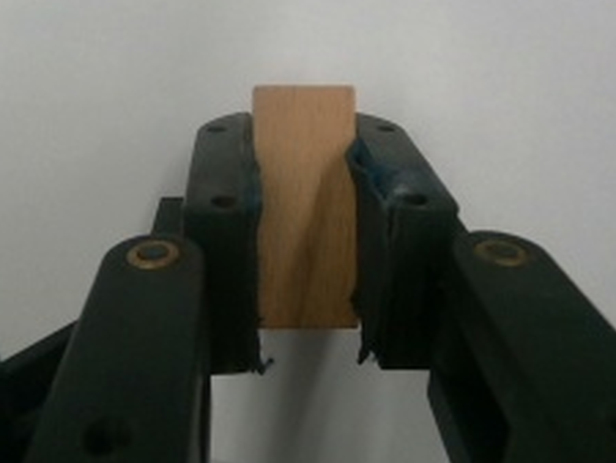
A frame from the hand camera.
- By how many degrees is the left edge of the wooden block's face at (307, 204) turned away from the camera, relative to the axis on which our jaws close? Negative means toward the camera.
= -3
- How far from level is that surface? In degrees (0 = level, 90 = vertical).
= 5°
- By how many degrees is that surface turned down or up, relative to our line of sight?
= Down by 1°
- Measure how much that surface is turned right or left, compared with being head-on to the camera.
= Right by 7°
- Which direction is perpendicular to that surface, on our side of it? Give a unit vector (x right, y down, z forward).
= [0.12, 0.06, -0.99]
